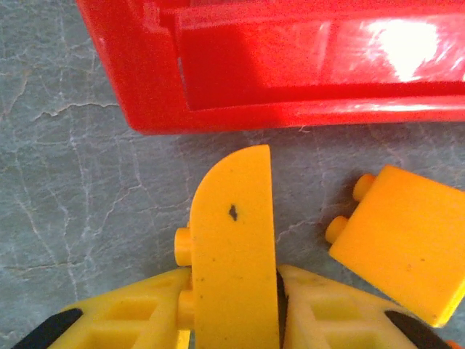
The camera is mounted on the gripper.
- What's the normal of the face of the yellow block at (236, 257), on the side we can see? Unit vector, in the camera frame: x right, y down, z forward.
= [-0.01, -0.05, -1.00]
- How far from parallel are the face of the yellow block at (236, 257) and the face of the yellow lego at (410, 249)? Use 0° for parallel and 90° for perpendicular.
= 39°
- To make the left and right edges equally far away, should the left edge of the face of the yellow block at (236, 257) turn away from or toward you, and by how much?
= 0°
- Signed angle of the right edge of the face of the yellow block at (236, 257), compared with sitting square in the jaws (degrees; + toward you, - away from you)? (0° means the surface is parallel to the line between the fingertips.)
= 0
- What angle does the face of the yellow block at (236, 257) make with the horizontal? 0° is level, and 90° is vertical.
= 2°
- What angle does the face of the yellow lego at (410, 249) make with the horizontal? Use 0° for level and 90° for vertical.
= 39°
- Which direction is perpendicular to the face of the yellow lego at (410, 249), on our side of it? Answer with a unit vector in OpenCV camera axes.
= [-0.57, -0.31, -0.76]
